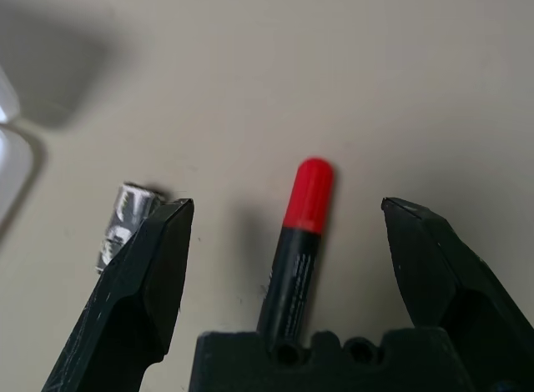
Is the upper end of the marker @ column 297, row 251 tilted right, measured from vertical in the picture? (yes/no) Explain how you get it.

Ends: upper column 317, row 158; lower column 275, row 351
Result: yes

